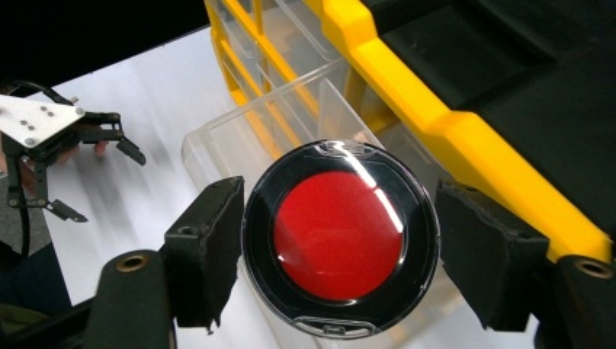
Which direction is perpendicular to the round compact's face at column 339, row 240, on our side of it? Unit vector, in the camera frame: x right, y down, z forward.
x=-0.01, y=-0.27, z=-0.96

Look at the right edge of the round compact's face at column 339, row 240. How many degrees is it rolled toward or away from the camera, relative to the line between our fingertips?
Toward the camera by 1 deg.

